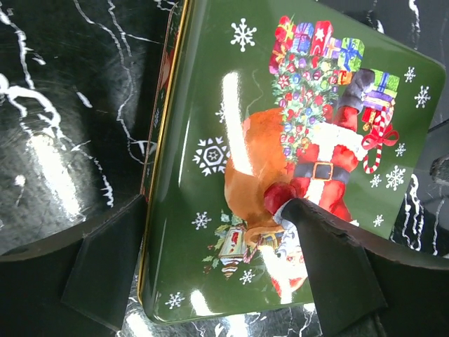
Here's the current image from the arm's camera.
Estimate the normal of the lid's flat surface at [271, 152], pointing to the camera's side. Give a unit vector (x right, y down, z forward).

(0.38, 0.23, -0.90)

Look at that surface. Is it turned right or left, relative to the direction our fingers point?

right

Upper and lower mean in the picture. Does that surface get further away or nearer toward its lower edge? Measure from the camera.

further away

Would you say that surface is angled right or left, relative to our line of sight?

right

